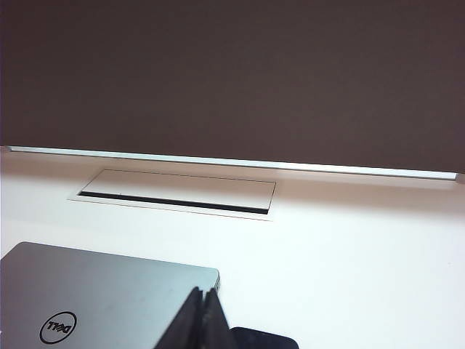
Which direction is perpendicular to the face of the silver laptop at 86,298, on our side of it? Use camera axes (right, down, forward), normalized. [-0.08, -0.84, -0.54]
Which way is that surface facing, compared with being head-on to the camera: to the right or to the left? Left
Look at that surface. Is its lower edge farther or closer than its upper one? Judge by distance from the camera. Closer
